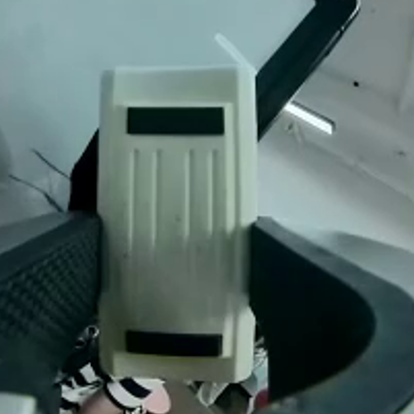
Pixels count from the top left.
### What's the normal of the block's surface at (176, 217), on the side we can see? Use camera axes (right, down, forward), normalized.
x=0.00, y=0.20, z=-0.98

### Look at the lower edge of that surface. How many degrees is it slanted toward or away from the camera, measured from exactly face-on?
Away by 13°

